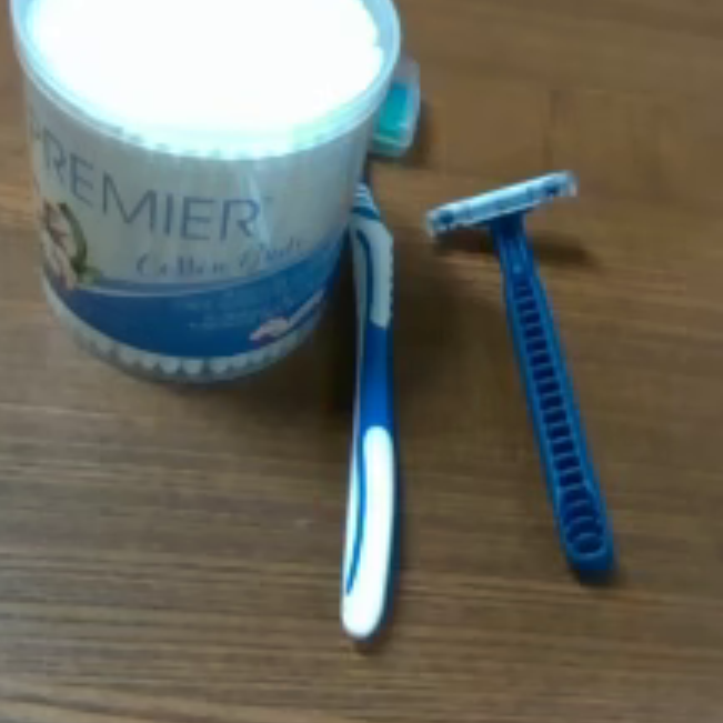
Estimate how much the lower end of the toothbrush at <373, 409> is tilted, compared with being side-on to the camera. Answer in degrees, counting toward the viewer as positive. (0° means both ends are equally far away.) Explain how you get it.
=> Ends: lower <372, 641>; upper <374, 185>
Axis, upper to lower (right, down, forward): (-0.01, 0.81, -0.58)
Result: 35
